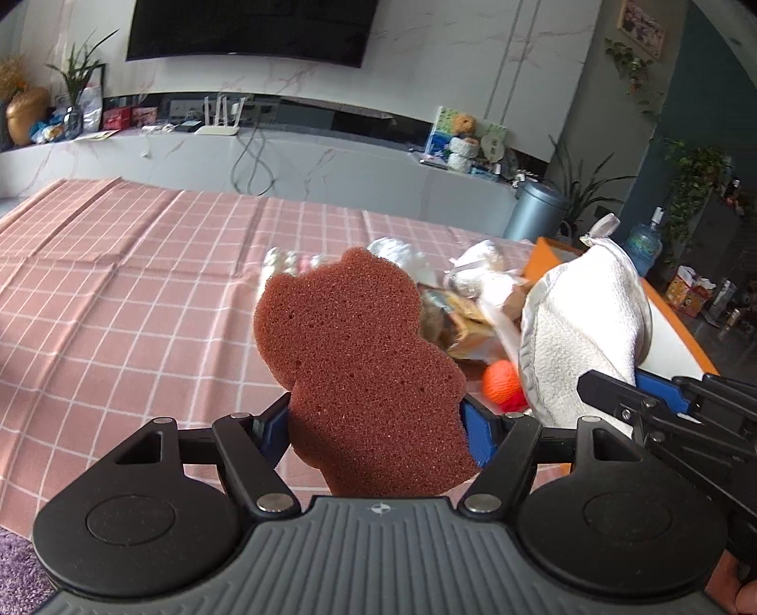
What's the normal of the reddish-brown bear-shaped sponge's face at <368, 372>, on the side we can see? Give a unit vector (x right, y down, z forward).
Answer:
[0.03, -0.48, -0.88]
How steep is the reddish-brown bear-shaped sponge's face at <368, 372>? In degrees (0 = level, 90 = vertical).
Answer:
27°
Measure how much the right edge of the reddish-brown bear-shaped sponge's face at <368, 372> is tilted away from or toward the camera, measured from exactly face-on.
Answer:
0°
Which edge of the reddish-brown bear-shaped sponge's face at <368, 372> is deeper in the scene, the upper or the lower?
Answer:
The upper edge
